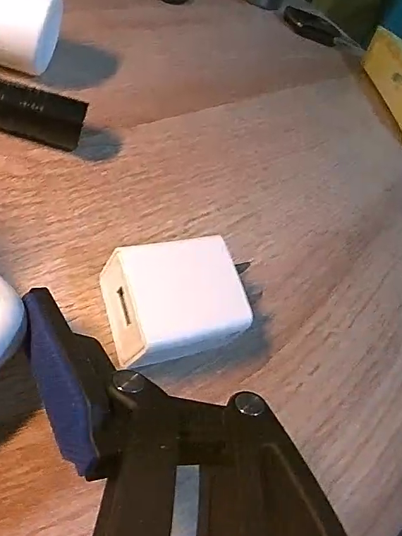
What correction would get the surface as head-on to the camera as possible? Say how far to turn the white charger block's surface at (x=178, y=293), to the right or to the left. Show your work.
Normal (right, down, forward): (0.43, -0.49, -0.76)
Result: Turn it 27° left
